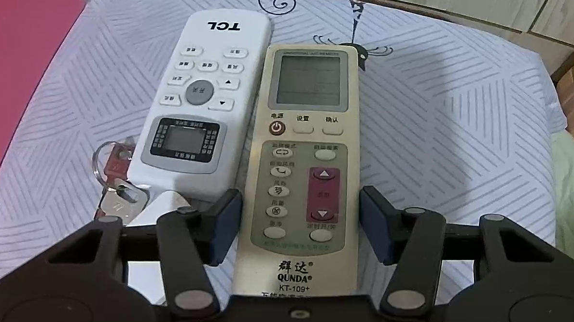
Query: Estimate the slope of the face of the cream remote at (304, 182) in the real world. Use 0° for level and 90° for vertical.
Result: 1°.
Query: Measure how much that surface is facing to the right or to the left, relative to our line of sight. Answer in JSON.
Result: {"direction": "left", "degrees": 2}
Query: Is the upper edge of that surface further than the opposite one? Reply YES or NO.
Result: YES
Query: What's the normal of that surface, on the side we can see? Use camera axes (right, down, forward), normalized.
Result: (-0.07, -0.41, -0.91)
